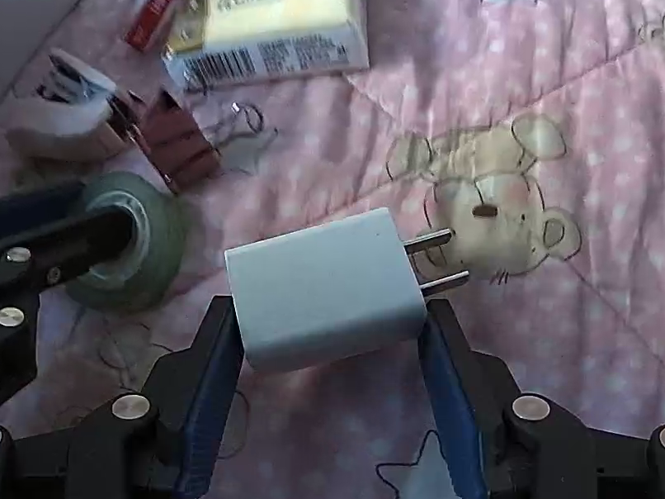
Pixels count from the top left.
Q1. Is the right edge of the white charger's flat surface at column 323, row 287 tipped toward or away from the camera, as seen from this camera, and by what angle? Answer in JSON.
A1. {"direction": "toward", "degrees": 5}

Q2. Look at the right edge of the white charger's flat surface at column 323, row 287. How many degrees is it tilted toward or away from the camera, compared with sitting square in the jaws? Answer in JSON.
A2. {"direction": "toward", "degrees": 4}

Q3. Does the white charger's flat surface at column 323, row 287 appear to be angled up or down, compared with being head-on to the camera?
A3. Up

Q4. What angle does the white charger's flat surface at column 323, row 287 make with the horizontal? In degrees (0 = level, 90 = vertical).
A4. 8 degrees

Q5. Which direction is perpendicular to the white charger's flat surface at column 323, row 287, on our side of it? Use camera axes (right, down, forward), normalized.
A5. (-0.07, -0.41, -0.91)

